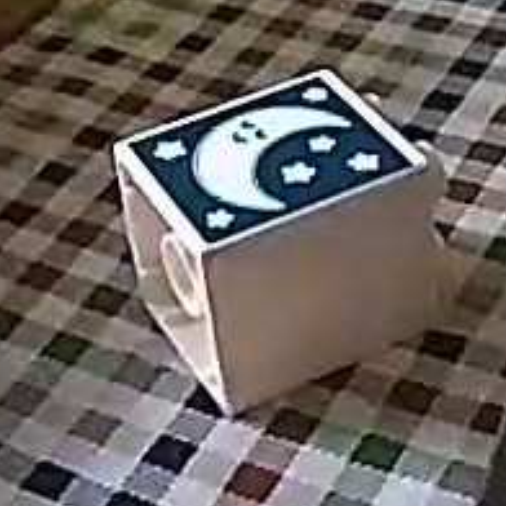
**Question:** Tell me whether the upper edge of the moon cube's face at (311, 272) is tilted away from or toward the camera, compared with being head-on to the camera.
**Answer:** Toward.

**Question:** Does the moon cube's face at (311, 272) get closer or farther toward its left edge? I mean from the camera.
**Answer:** Closer.

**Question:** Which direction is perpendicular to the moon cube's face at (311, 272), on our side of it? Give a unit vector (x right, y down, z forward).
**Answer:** (0.46, 0.49, -0.74)

